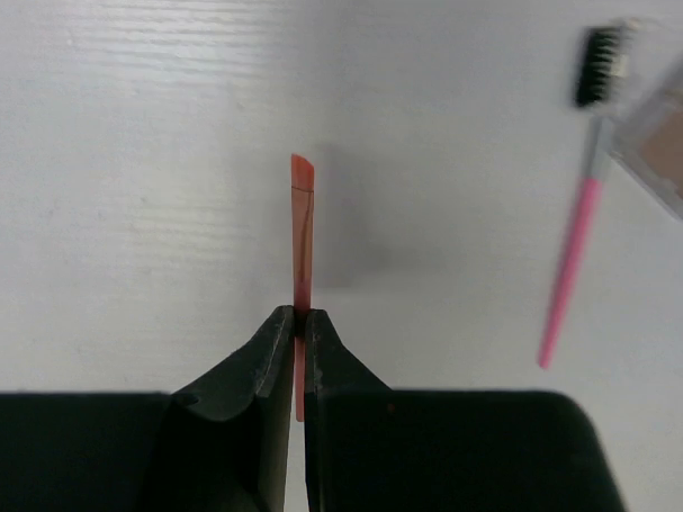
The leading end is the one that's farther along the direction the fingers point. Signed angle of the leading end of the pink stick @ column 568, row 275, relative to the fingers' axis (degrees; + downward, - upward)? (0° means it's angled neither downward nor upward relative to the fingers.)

-66

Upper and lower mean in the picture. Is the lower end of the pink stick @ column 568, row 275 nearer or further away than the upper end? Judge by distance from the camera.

further away

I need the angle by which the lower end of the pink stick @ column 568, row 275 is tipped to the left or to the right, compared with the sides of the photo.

16 deg left

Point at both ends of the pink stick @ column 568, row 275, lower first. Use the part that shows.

column 541, row 367 and column 595, row 178

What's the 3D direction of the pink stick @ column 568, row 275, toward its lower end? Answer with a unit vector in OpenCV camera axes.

(-0.02, 0.90, 0.43)

